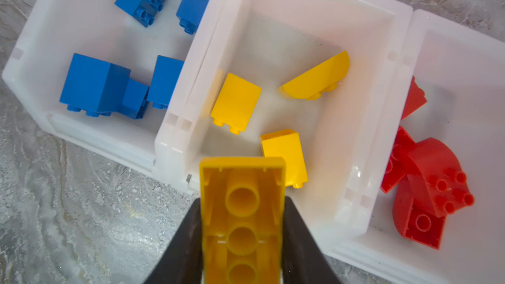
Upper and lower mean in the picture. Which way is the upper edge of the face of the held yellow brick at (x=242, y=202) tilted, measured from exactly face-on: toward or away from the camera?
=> Toward.
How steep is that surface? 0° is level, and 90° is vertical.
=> 11°.
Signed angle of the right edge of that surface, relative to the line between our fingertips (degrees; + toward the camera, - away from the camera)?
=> -1
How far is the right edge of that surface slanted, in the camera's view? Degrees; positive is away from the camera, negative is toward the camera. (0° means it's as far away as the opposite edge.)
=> 1
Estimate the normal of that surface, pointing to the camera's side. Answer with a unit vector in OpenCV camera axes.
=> (0.06, 0.32, -0.95)
